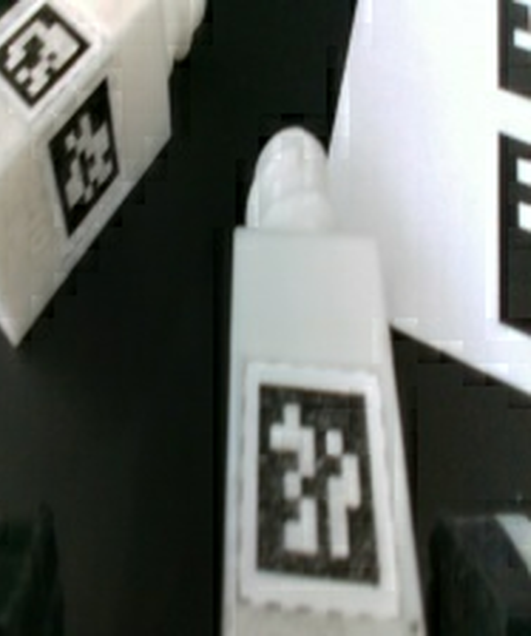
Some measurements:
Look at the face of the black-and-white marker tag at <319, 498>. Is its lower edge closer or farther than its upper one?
Closer.
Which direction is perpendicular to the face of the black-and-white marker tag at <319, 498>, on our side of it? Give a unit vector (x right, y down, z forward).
(0.05, -0.64, -0.77)
